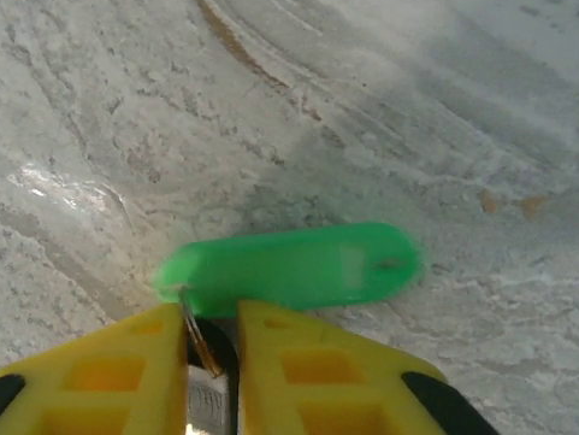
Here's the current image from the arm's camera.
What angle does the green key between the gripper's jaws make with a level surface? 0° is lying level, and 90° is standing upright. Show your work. Ends: right (x=421, y=261); left (x=154, y=280)
Axis, left to right (right, down, forward): (1.00, -0.10, 0.01)
Up: (0.07, 0.38, -0.92)
Result: 1 deg
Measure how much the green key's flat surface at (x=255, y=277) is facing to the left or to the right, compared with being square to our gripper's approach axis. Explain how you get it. Normal (right, down, forward): (0.02, 0.40, -0.91)
Fingers: (-0.15, -0.55, 0.82)
Result: 8 deg left
